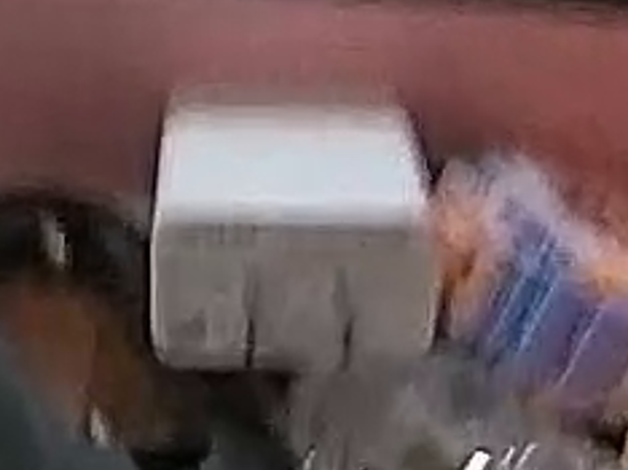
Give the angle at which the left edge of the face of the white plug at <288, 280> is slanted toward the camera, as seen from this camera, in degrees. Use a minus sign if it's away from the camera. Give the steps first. Normal (right, down, forward): (0.10, 0.33, -0.94)
Result: 5
